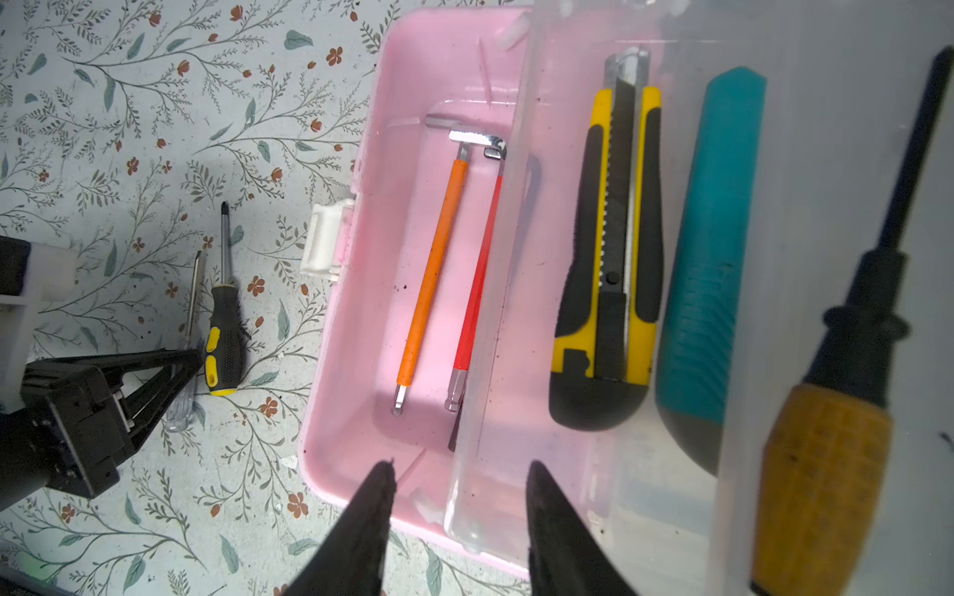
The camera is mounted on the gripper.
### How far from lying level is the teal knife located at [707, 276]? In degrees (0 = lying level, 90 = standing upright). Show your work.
Ends: upper [738, 67]; lower [678, 462]
Axis, lower to upper (right, down, forward): (0.24, -0.97, 0.11)
Up: (-0.18, -0.09, -0.98)
Result: 4°

